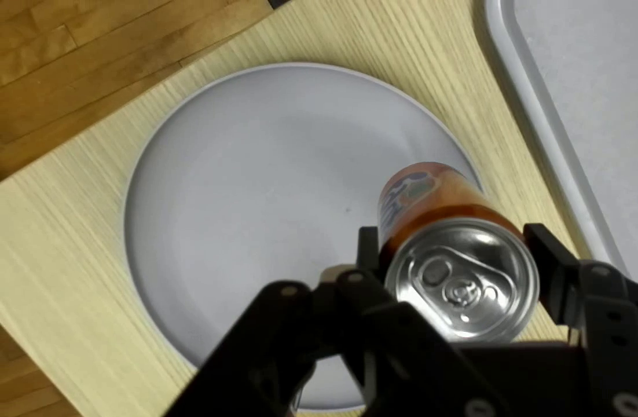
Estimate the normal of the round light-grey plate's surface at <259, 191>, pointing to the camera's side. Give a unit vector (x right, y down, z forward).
(-0.15, 0.31, -0.94)

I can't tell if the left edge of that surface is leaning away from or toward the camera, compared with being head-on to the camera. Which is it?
Away.

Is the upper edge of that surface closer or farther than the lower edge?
Closer.

